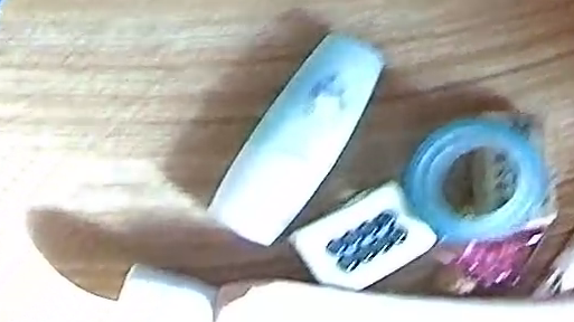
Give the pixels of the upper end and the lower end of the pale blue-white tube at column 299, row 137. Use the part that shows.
column 358, row 37 and column 237, row 235
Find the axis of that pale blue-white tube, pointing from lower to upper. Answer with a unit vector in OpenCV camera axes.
(0.48, -0.86, 0.17)
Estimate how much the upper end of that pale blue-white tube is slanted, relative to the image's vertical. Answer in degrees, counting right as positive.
31
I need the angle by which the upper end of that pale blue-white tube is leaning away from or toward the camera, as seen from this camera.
13° away
